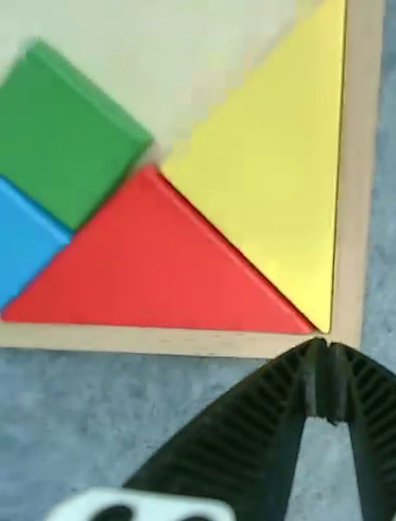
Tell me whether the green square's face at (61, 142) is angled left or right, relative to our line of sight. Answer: left
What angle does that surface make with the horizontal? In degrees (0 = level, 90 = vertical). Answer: 2 degrees
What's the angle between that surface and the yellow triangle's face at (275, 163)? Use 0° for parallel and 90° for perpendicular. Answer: 6 degrees
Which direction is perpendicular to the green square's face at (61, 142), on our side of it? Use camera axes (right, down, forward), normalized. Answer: x=-0.31, y=0.31, z=-0.90
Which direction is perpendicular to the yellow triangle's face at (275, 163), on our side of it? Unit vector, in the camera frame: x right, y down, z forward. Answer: x=-0.25, y=0.25, z=-0.94
